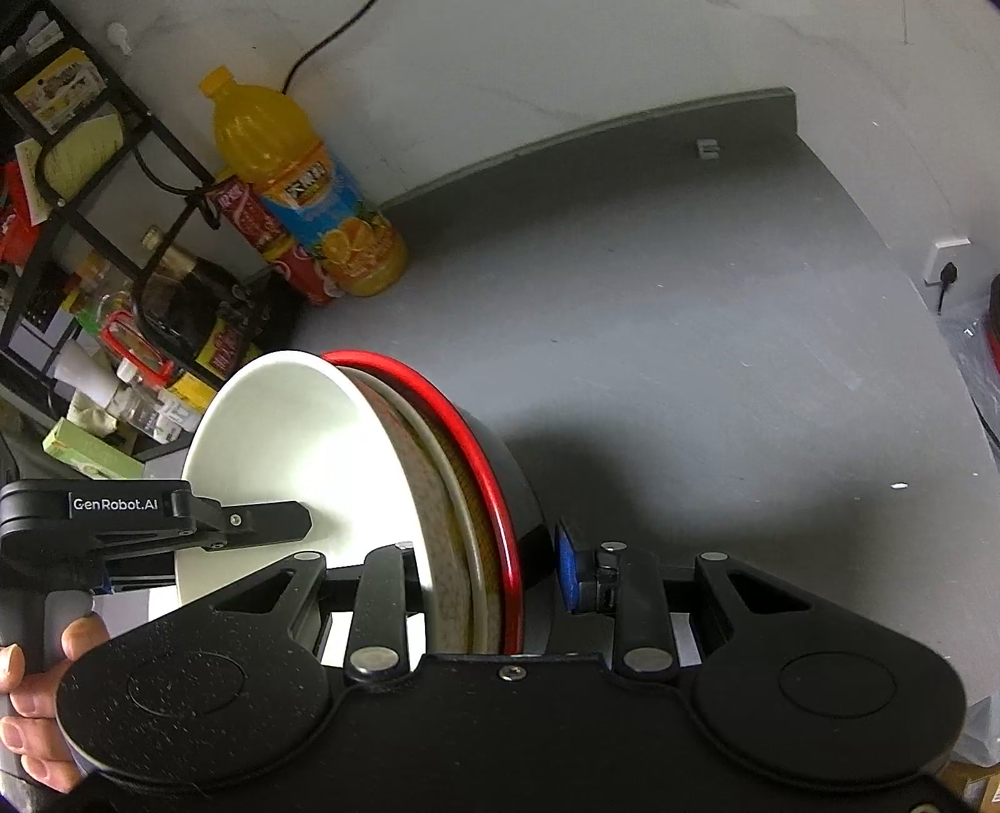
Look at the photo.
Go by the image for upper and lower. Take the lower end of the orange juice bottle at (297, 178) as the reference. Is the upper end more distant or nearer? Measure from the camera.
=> Nearer
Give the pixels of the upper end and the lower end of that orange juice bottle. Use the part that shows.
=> (207, 75) and (391, 284)
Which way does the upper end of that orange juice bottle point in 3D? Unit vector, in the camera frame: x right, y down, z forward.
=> x=-0.46, y=-0.52, z=-0.72
